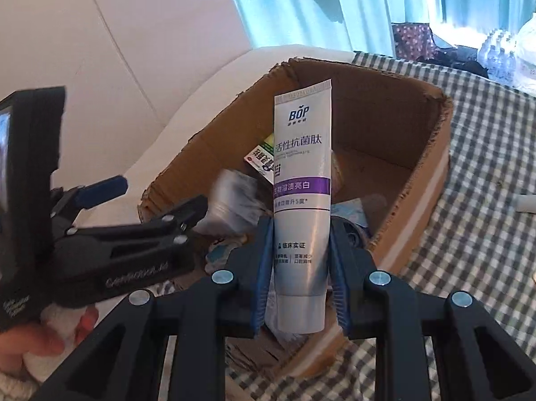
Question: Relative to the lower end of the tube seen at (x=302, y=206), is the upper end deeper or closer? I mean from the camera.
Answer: Deeper

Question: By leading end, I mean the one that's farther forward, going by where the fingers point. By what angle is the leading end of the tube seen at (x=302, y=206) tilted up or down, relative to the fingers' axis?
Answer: 57° up

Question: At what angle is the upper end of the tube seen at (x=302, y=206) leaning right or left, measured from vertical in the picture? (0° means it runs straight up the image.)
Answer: 1° right

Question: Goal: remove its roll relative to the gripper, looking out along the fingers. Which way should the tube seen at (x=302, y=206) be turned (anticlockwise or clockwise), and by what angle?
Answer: Turn it 1° anticlockwise

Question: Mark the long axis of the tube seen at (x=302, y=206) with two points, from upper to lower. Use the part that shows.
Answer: (x=303, y=79) and (x=300, y=333)

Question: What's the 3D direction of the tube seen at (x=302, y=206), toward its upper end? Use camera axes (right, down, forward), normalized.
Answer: x=0.04, y=-0.99, z=0.14

